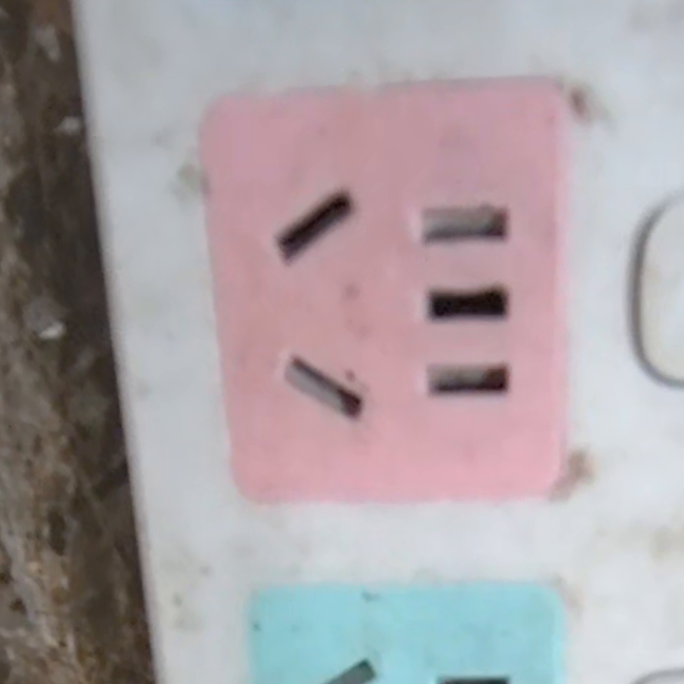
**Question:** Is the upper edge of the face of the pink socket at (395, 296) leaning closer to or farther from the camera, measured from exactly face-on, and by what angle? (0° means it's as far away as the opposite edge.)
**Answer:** farther from the camera by 4 degrees

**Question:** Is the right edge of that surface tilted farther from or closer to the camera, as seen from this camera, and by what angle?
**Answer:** closer to the camera by 8 degrees

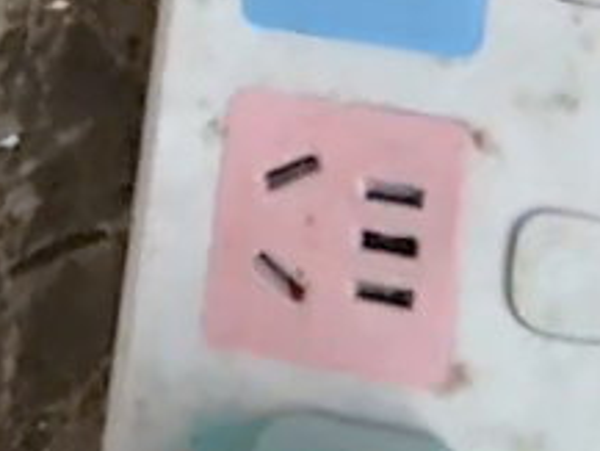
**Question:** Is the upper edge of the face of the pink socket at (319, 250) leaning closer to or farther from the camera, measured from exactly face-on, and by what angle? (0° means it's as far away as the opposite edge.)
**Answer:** closer to the camera by 3 degrees

